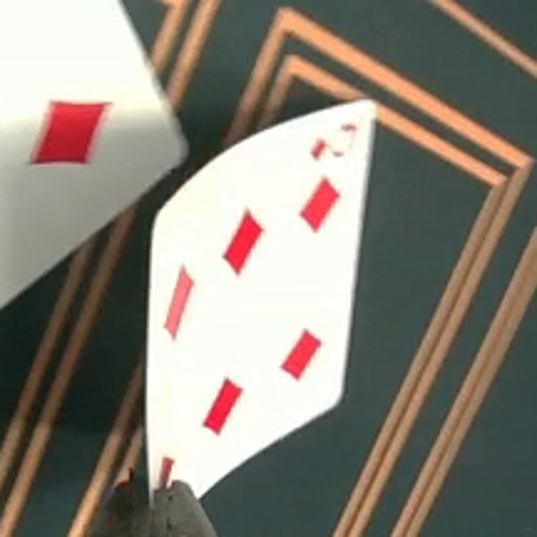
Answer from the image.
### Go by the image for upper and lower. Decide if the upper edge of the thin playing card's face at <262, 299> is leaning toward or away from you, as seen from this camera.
toward

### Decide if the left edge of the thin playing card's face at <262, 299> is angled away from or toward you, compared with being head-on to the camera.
toward

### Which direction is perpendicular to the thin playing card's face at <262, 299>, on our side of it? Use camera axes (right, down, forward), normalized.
(0.75, 0.26, -0.61)

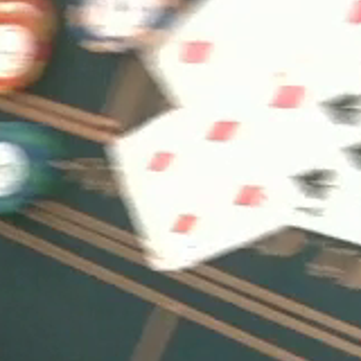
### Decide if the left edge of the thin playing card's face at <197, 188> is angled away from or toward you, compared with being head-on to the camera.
away

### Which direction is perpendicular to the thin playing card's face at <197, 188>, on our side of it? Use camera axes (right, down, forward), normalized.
(-0.38, -0.13, -0.92)

